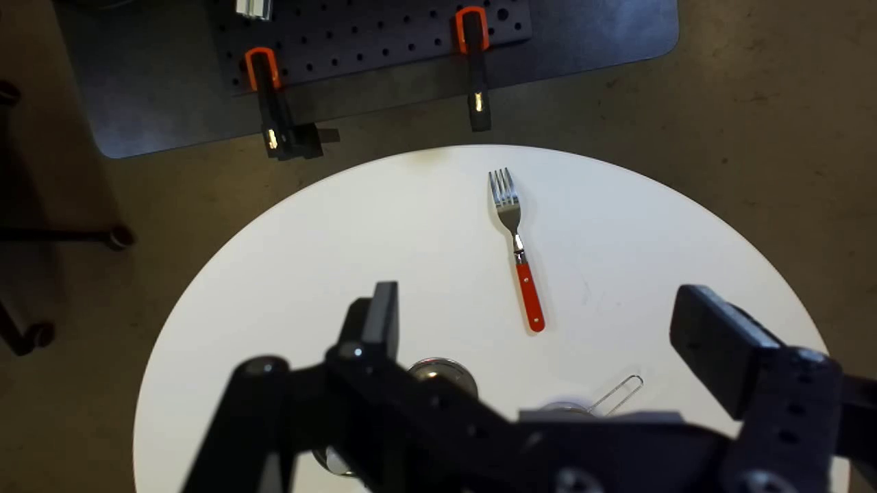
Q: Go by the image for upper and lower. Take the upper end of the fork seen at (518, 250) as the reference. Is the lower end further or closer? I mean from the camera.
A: Further.
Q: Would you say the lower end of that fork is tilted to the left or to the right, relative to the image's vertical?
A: Right.
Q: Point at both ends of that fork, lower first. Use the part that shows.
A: (539, 331) and (497, 169)
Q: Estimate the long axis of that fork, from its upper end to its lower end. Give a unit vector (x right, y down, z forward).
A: (0.27, 0.94, 0.18)
